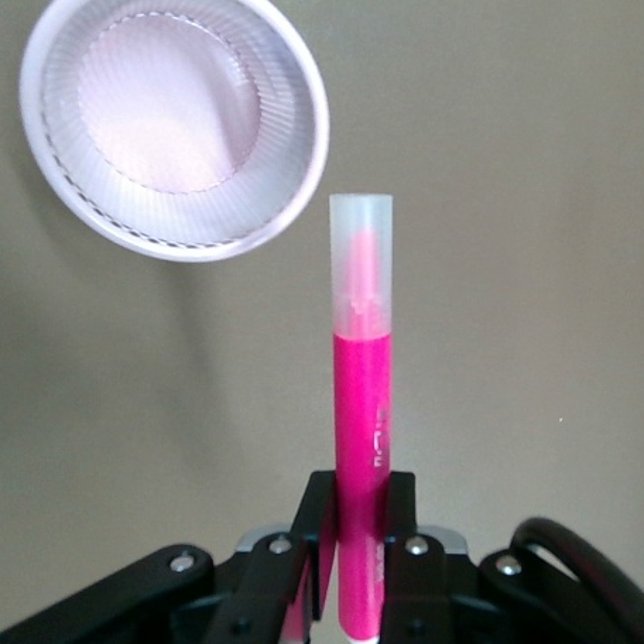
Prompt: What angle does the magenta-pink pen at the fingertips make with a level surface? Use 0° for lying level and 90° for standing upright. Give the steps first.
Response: Ends: lower [362, 642]; upper [361, 195]
Axis, upper to lower (right, down, forward): (0.02, 0.97, 0.23)
Up: (0.30, 0.39, -0.87)
Result: 10 degrees

